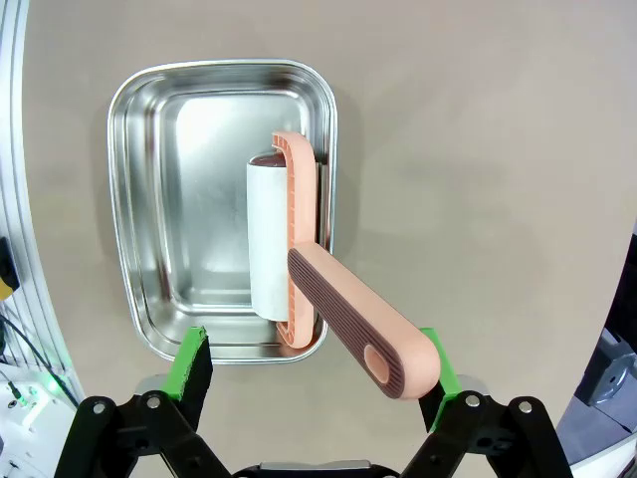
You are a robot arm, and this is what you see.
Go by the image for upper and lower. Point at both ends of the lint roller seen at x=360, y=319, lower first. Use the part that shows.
x=429, y=391 and x=293, y=246
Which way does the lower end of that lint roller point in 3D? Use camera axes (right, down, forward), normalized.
(0.35, 0.29, -0.89)
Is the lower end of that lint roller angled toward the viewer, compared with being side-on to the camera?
yes
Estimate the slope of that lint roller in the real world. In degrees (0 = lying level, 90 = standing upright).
75°
